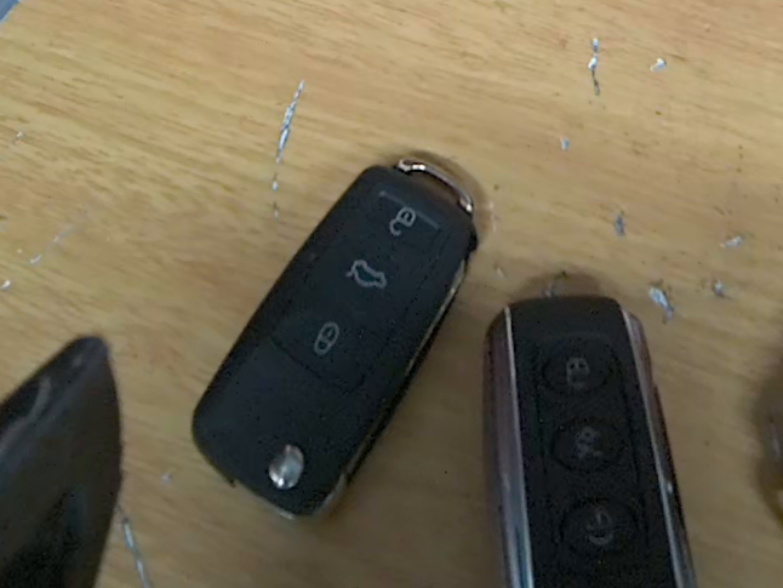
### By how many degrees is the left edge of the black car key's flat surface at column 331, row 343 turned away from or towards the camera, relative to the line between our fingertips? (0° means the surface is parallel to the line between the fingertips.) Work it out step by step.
Normal (right, down, forward): [-0.07, -0.35, -0.94]
Line between the fingertips: [0.99, 0.02, -0.13]
Result: Towards by 2 degrees

